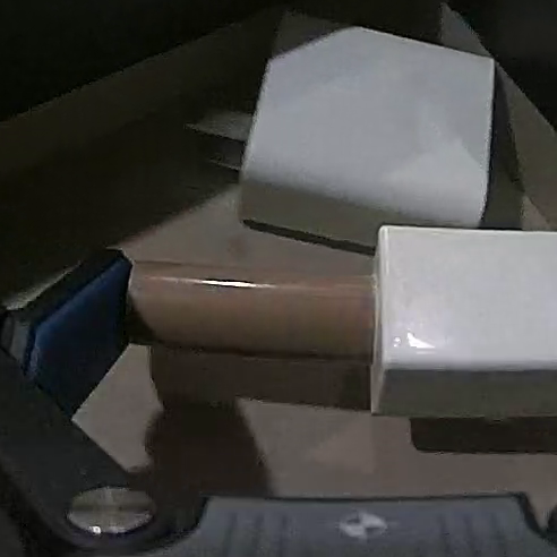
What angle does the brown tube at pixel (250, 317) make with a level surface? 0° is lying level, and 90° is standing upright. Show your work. Ends: right (374, 326); left (127, 304)
Axis, left to right (right, down, forward): x=1.00, y=0.08, z=0.03
Up: x=0.12, y=-0.36, z=-0.93
Result: 4 degrees
